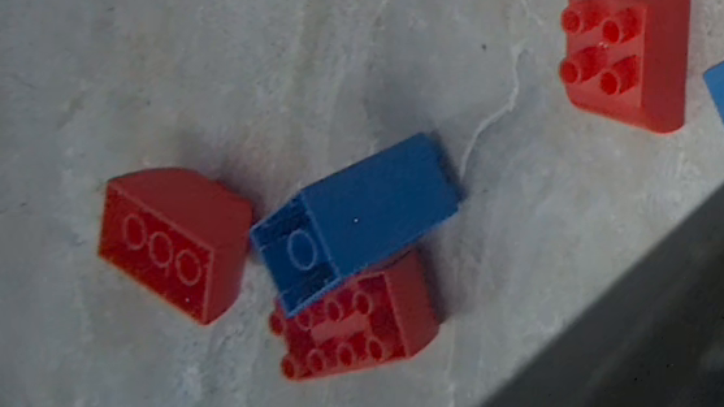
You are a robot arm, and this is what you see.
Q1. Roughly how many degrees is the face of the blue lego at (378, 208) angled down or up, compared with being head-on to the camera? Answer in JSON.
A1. {"direction": "up", "degrees": 17}

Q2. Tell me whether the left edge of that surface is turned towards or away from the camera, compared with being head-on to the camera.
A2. Towards.

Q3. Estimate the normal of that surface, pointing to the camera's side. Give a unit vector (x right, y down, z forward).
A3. (0.39, -0.28, -0.88)

